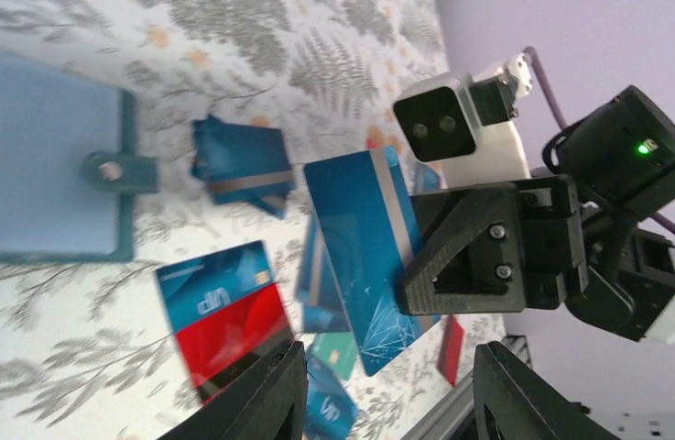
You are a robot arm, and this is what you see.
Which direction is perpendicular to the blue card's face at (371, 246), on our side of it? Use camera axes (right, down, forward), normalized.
(0.59, -0.12, -0.79)
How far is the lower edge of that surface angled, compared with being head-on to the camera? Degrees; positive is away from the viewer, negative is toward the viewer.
-6
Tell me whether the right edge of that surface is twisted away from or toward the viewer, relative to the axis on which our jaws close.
away
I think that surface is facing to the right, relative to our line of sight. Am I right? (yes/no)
yes
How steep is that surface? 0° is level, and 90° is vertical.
13°
